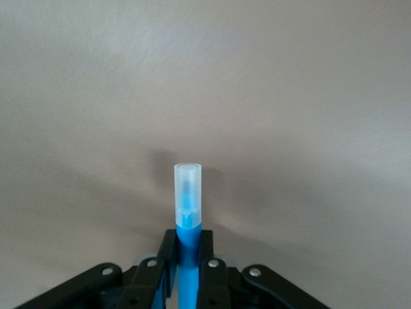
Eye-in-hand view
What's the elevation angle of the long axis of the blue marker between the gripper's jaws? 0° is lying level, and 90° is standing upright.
4°.
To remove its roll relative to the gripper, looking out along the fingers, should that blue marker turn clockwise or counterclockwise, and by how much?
Turn it 2° counterclockwise.
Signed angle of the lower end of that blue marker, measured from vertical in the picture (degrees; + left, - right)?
0
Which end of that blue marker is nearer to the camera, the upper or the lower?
The upper end.
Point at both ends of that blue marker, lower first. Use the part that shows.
column 188, row 308 and column 189, row 163
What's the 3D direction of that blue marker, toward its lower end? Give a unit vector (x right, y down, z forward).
(-0.01, 0.99, 0.10)
